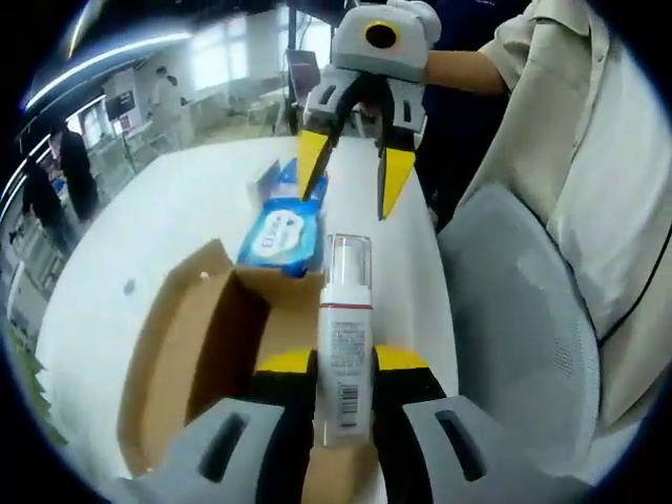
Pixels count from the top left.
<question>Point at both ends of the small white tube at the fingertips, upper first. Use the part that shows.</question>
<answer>(345,234) and (343,447)</answer>
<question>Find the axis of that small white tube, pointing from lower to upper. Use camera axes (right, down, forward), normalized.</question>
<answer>x=0.03, y=-0.90, z=0.44</answer>
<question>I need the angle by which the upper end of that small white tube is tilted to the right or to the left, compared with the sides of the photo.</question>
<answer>1 deg to the right</answer>
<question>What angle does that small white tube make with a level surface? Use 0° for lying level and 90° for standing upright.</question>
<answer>15 deg</answer>
